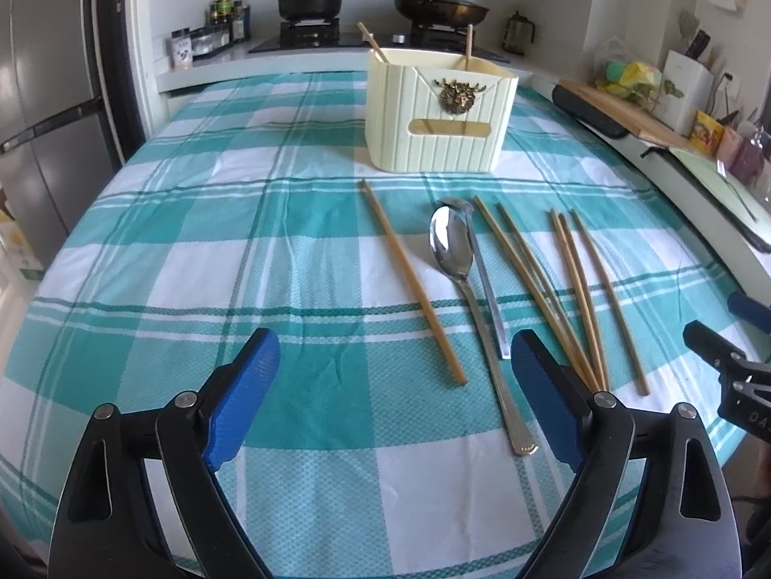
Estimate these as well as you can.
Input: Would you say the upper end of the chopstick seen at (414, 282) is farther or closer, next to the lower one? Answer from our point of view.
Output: Farther.
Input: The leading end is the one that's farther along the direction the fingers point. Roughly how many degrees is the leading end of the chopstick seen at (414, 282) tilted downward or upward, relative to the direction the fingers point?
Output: 27° upward.
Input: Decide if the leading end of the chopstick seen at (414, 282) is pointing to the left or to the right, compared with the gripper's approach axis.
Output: To the left.
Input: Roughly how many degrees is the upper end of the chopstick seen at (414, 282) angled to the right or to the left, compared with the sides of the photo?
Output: 26° to the left.
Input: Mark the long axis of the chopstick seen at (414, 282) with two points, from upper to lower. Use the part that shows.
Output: (363, 179) and (464, 384)
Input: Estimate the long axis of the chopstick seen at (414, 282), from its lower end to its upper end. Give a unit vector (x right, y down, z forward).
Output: x=-0.30, y=-0.73, z=0.61
